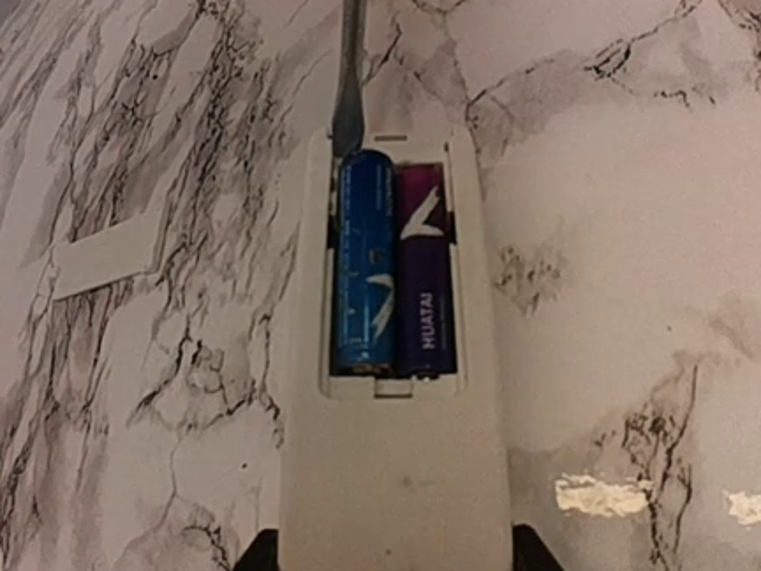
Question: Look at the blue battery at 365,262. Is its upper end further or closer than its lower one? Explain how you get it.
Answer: Ends: upper 367,150; lower 364,375
Axis, lower to upper (right, down, forward): x=0.00, y=-0.89, z=0.45
Result: Further

